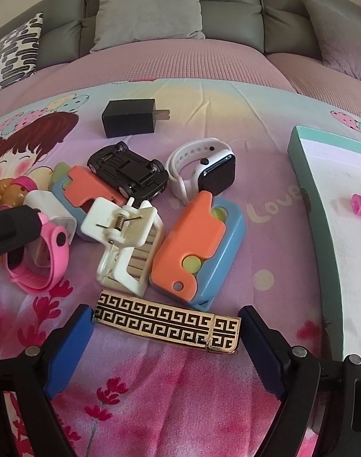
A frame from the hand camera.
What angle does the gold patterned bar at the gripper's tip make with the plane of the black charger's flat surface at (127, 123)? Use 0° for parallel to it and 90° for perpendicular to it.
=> 18 degrees
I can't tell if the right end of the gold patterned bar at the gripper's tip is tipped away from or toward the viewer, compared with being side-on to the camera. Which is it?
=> toward
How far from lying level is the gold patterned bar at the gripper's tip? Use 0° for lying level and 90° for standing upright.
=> 3 degrees
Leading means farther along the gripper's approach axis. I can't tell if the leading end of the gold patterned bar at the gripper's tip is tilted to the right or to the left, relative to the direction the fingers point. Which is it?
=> left
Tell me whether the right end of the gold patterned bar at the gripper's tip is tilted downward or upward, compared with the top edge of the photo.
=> down
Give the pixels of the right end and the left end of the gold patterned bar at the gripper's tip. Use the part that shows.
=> (239, 339) and (96, 303)
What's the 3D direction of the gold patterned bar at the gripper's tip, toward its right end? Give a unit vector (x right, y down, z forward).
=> x=0.97, y=0.16, z=-0.20
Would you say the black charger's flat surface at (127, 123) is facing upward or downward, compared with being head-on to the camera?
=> down
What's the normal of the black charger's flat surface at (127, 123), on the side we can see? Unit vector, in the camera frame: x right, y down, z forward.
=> x=0.06, y=0.79, z=-0.61
